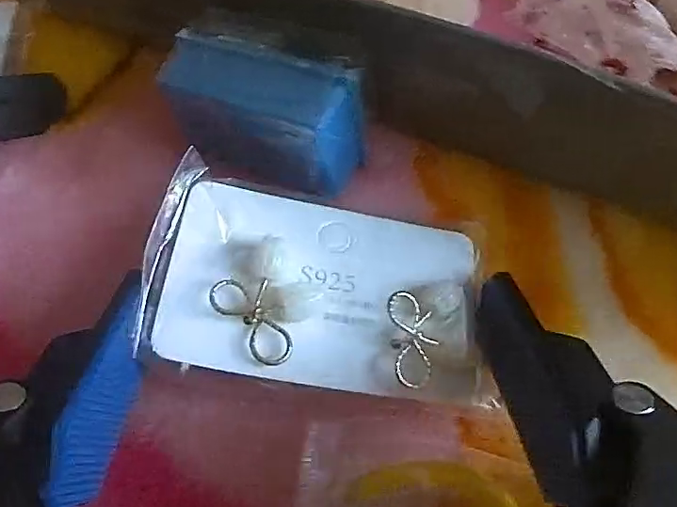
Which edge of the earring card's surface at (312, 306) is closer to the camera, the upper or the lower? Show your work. Normal (right, down, forward): x=0.11, y=-0.35, z=-0.93
Result: lower
